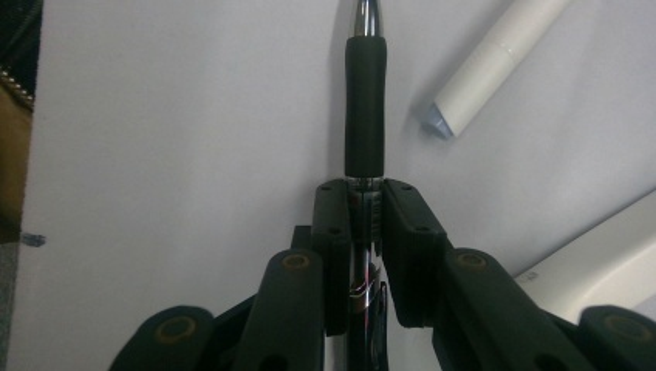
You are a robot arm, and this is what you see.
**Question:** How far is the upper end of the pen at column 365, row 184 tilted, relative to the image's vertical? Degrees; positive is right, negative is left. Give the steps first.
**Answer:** Ends: upper column 360, row 0; lower column 370, row 369
Result: -2

